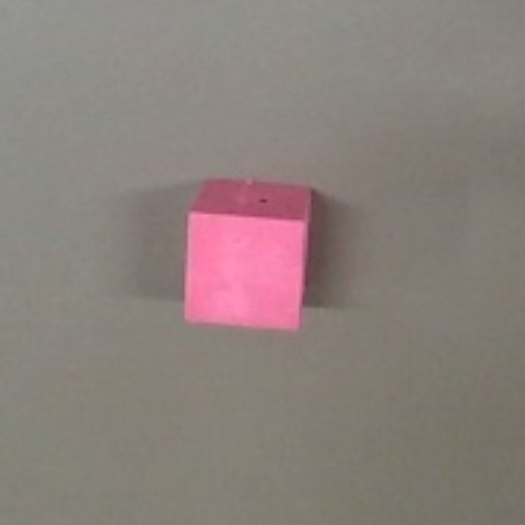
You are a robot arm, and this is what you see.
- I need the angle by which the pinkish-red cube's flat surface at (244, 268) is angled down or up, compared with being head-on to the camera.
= down by 23 degrees
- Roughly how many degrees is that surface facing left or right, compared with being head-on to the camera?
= left by 8 degrees
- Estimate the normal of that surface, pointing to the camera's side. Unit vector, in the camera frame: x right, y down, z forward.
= (-0.11, 0.39, -0.92)
